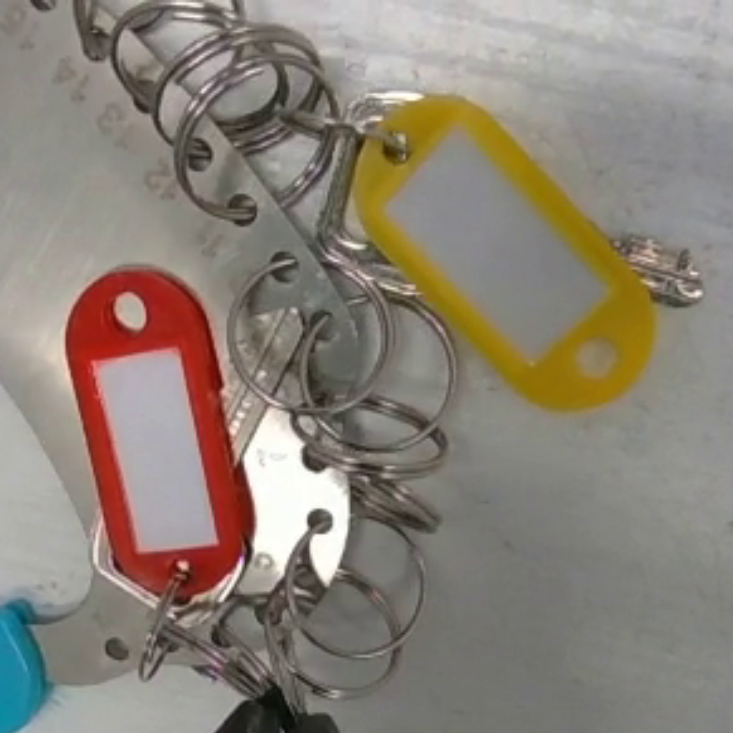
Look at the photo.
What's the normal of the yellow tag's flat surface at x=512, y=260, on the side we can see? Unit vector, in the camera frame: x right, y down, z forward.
x=-0.13, y=0.15, z=-0.98
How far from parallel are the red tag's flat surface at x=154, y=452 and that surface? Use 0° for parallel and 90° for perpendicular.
2 degrees
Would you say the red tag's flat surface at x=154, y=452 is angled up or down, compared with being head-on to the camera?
down
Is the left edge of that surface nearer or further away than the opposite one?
further away
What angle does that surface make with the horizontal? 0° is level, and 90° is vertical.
0 degrees
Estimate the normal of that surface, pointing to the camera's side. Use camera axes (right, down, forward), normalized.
x=-0.16, y=0.15, z=-0.98
